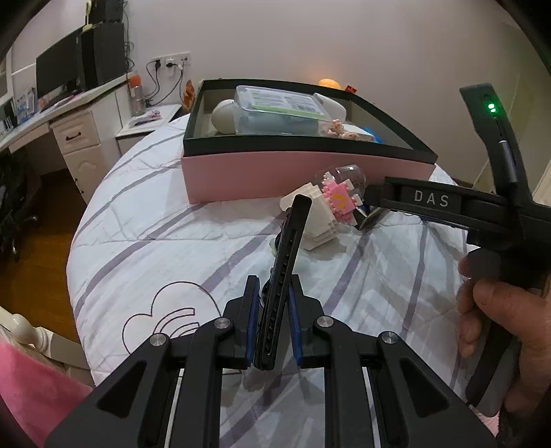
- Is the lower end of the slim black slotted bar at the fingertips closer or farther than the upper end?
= Closer
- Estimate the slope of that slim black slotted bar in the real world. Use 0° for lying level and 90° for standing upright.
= 15 deg
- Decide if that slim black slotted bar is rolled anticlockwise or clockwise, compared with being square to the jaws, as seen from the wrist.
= Clockwise
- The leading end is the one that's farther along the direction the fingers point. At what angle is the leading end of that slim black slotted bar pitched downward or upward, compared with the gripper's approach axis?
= Upward by 48 deg
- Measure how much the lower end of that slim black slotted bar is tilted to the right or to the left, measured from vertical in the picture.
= To the left by 13 deg
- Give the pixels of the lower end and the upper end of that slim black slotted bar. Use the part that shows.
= (259, 369) and (299, 194)
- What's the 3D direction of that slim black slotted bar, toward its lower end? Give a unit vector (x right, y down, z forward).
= (-0.22, 0.86, -0.46)
